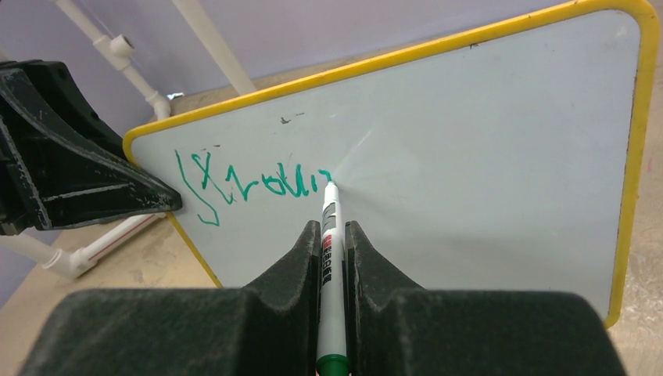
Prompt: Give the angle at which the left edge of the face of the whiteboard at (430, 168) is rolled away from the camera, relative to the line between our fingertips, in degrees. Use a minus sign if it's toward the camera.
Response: 15

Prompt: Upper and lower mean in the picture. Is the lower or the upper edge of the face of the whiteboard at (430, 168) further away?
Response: The lower edge

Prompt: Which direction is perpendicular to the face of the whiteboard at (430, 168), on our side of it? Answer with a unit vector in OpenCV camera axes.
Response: (-0.28, 0.55, -0.79)

